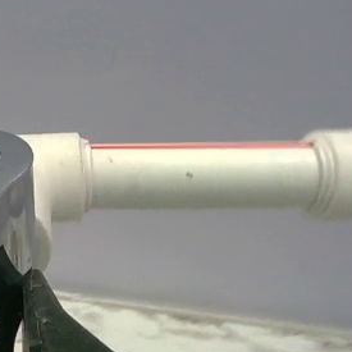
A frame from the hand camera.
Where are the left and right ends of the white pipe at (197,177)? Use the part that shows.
(91,179) and (319,174)
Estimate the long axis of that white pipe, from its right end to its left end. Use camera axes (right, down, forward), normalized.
(-0.97, 0.01, -0.26)
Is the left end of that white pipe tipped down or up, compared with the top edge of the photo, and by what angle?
1 deg down.
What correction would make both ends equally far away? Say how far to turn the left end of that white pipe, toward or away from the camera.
Turn it 18 deg away from the camera.
